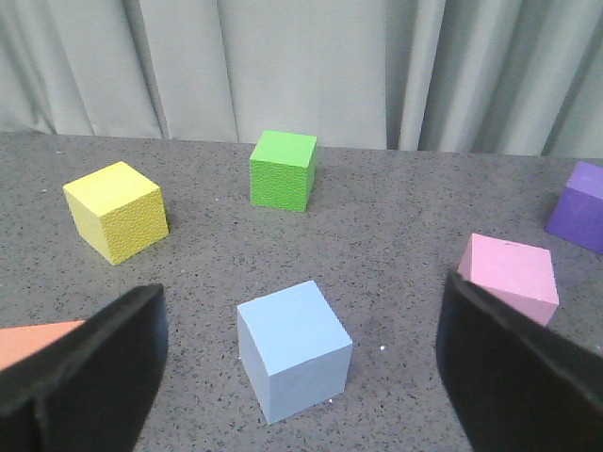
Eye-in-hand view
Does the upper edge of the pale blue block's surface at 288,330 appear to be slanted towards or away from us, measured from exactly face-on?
Away from us
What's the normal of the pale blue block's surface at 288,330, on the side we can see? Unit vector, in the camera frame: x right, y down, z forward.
x=0.05, y=-0.75, z=-0.66
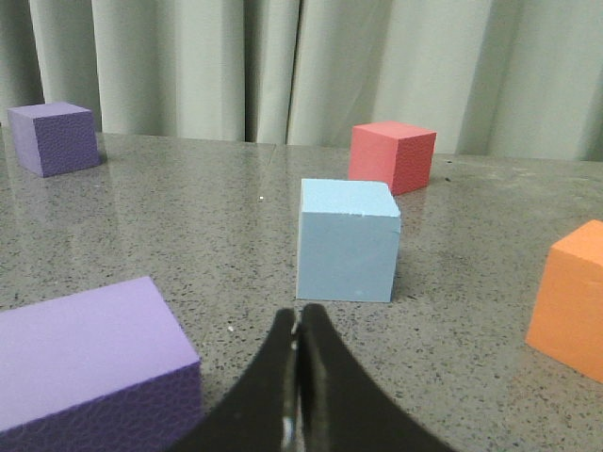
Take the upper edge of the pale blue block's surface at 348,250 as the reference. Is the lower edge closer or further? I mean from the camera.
Further
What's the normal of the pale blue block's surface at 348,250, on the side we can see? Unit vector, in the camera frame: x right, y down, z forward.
x=-0.01, y=0.43, z=-0.90
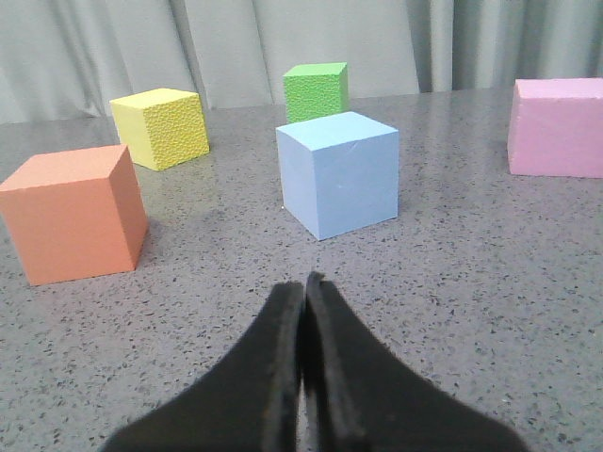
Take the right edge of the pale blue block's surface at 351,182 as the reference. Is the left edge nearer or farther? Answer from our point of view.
Nearer
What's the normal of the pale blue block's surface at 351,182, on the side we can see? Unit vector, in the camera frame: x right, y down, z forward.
x=0.40, y=0.41, z=-0.82
